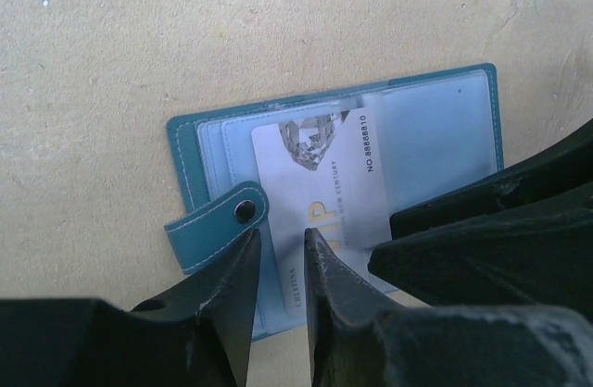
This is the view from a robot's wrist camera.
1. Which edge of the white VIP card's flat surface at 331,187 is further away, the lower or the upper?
lower
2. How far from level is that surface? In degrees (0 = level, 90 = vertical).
3 degrees
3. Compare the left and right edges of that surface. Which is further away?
right
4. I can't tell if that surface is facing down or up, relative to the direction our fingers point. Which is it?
up
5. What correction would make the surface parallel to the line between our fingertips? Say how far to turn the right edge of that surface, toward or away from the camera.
turn it 14 degrees toward the camera
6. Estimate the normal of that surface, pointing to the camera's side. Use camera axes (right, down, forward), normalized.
x=0.24, y=0.16, z=-0.96
